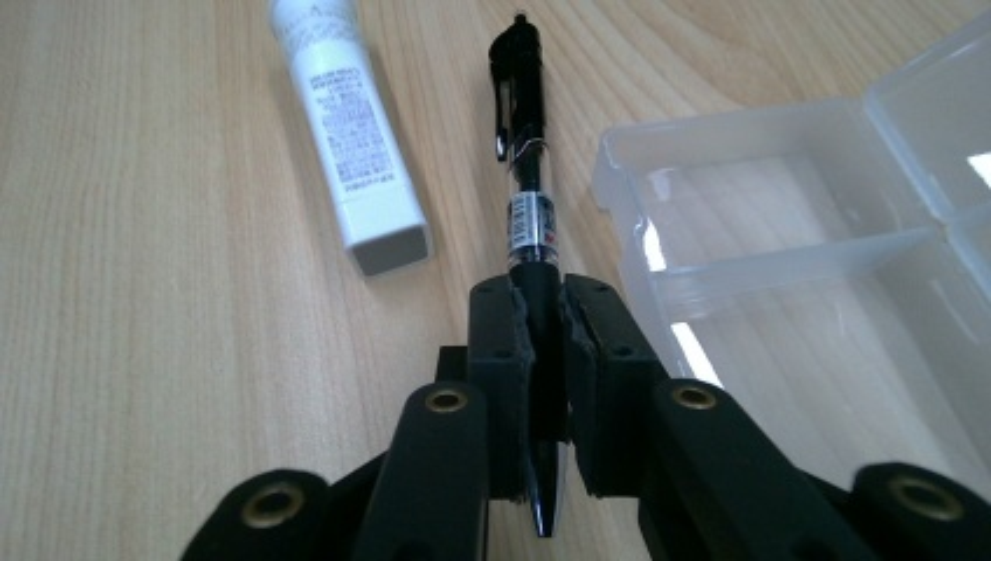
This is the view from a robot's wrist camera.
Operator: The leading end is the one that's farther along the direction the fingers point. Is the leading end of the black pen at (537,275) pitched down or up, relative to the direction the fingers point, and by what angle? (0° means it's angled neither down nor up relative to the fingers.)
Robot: Up by 46 deg.
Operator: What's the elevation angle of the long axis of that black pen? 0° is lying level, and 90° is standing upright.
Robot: 0 deg.
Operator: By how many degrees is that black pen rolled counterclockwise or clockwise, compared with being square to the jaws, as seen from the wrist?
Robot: Counterclockwise by 4 deg.
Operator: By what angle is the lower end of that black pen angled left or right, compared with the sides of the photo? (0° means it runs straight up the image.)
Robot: Right by 6 deg.
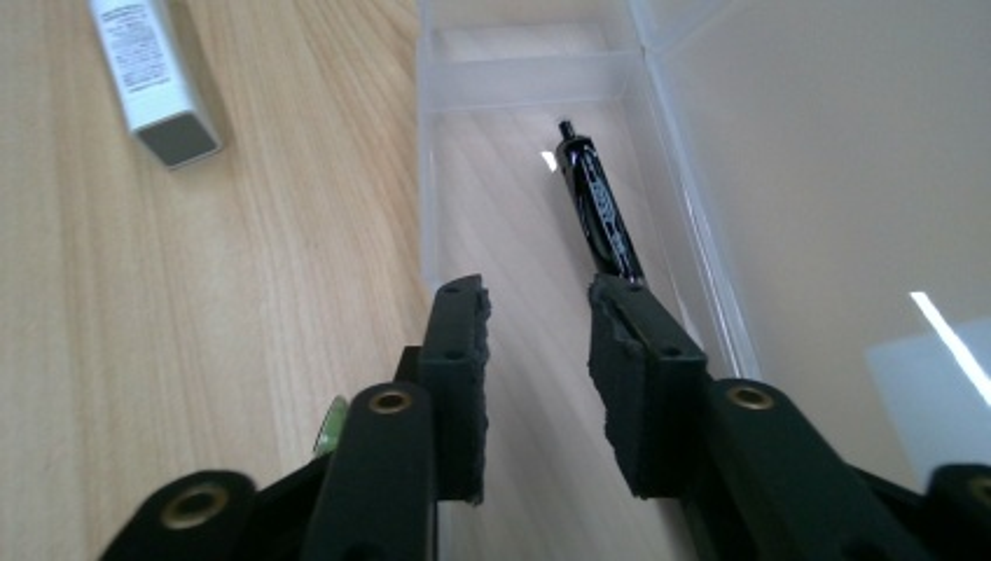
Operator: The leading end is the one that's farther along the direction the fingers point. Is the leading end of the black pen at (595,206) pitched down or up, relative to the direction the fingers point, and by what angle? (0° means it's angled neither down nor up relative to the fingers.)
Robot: Up by 53 deg.
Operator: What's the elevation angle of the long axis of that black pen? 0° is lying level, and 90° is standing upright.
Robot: 6 deg.
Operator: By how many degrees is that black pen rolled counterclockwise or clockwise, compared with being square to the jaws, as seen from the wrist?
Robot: Counterclockwise by 19 deg.
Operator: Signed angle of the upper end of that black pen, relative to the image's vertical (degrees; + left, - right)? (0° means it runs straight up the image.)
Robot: 21
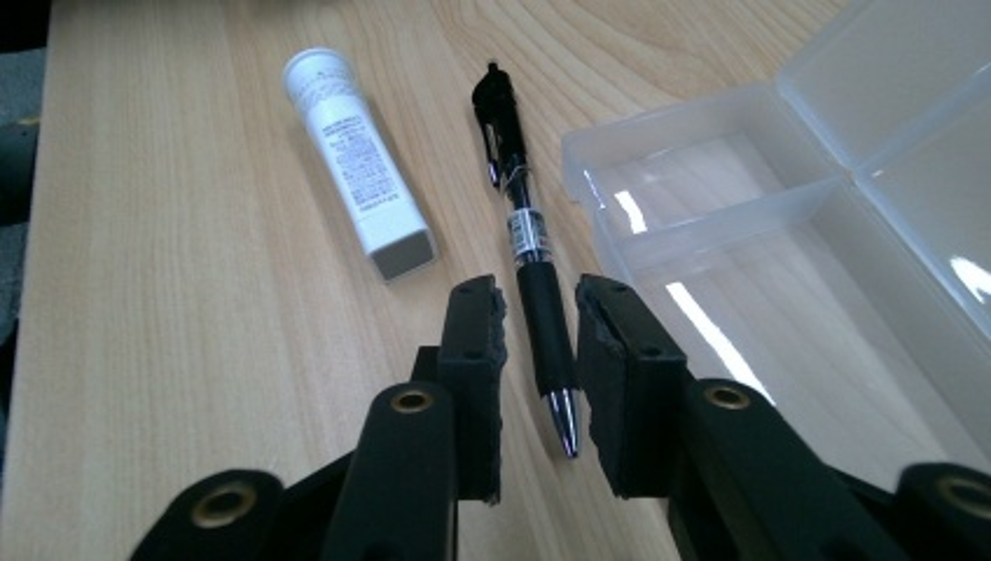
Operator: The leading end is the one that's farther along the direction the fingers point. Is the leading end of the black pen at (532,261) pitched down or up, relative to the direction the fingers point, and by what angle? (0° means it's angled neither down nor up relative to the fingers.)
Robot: Up by 42 deg.
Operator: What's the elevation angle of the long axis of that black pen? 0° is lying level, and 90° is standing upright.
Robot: 1 deg.
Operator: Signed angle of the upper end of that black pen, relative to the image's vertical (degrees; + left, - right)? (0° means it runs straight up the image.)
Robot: 12
